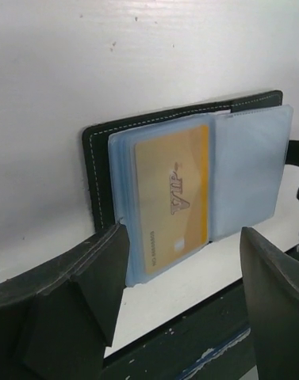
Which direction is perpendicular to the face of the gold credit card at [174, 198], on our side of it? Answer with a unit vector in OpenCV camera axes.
(0.58, 0.30, -0.75)

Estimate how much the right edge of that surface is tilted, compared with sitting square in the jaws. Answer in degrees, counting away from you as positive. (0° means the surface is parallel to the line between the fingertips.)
43

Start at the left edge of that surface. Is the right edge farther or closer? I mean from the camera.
Farther.

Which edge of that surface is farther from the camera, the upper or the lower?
Lower.

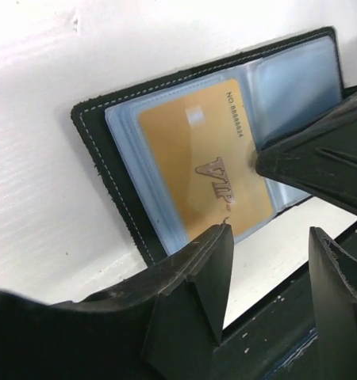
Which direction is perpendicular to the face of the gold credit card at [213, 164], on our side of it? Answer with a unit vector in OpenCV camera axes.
(0.35, 0.25, -0.90)

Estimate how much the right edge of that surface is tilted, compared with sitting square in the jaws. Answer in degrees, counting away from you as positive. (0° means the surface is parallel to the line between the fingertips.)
37

